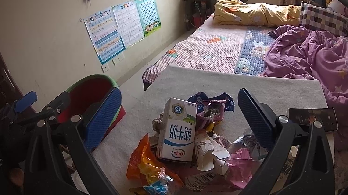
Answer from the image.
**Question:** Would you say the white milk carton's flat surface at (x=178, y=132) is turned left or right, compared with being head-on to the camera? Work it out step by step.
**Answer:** Normal (right, down, forward): (0.32, -0.37, -0.88)
Result: Right.

